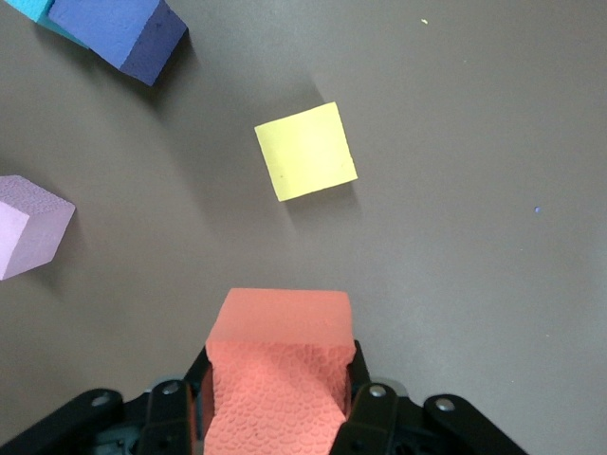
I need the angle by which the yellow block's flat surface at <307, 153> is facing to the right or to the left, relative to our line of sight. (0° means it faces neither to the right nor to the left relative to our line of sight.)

1° left

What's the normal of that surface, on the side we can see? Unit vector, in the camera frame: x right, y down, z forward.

(-0.03, 0.18, -0.98)

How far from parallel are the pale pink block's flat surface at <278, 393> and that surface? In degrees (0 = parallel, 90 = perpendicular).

4°

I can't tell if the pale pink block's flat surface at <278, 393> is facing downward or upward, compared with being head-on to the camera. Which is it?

down

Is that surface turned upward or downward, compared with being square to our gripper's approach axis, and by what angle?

3° down

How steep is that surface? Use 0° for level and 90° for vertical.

3°

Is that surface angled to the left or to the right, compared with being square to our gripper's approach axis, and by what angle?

1° left

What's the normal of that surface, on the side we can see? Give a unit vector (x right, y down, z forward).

(-0.02, 0.12, -0.99)

